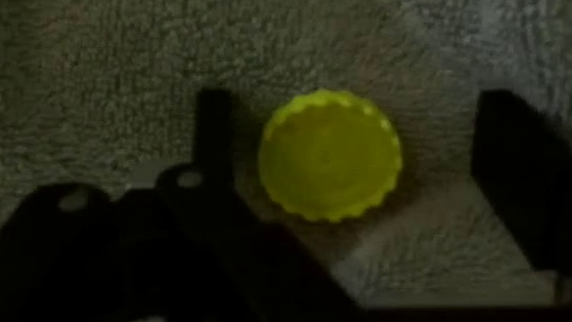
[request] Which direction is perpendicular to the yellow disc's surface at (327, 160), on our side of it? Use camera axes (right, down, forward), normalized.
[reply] (0.04, 0.23, -0.97)
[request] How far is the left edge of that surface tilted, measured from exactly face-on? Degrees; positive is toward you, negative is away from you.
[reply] 6
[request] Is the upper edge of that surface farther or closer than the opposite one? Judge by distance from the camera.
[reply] closer
